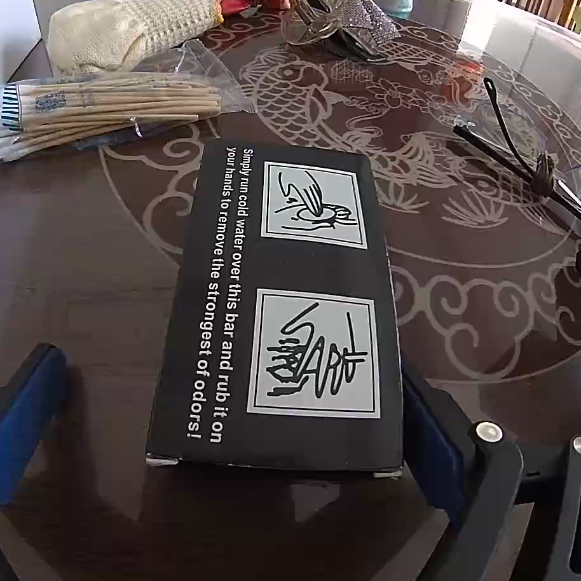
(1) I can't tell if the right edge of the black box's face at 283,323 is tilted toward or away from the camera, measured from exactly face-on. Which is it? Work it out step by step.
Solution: Normal (right, down, forward): (0.17, -0.50, -0.85)
Result: away
